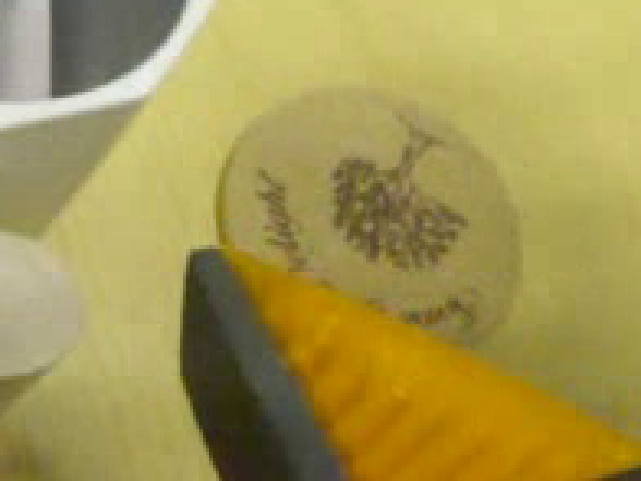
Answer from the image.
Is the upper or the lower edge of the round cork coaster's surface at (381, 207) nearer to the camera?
The lower edge.
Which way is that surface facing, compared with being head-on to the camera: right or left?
Right.
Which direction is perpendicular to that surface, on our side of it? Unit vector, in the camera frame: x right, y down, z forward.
(0.49, -0.35, -0.80)
